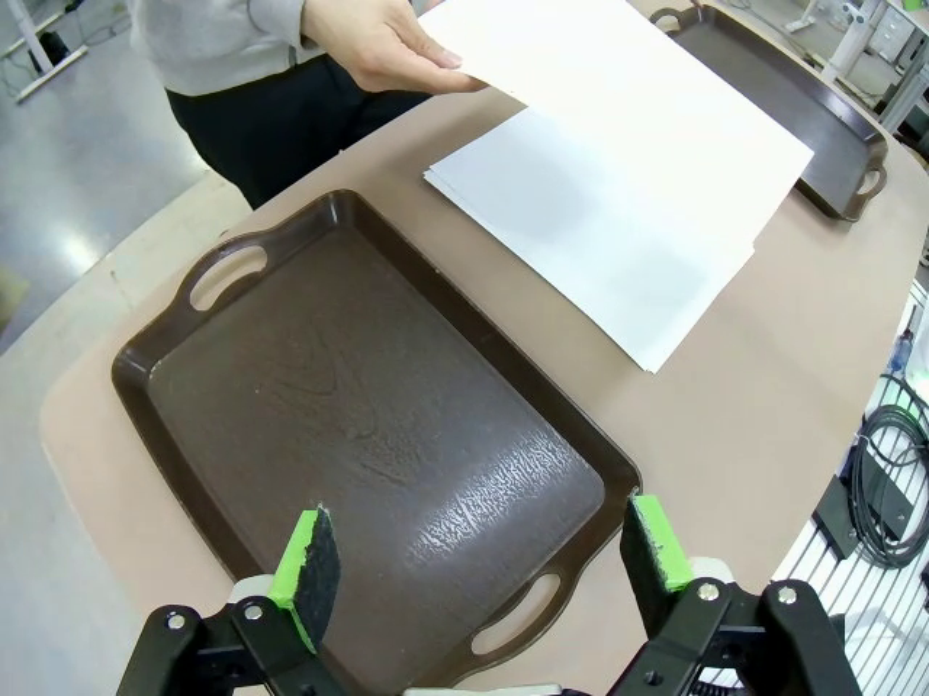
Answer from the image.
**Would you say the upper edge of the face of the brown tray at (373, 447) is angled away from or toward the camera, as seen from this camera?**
Away.

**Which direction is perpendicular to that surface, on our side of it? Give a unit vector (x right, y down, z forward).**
[0.05, -0.38, -0.92]

